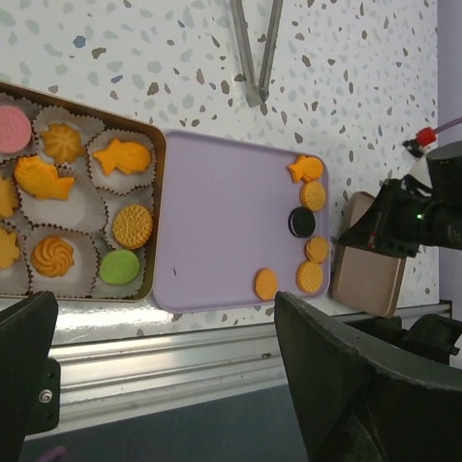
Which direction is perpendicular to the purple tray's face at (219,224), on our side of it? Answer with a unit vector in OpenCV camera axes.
(0.60, -0.03, -0.80)
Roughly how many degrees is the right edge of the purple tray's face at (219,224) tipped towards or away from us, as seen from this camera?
35° away from us
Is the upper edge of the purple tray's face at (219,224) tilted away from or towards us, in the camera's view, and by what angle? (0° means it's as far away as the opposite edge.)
3° away from us
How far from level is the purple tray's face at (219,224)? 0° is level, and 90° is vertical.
1°
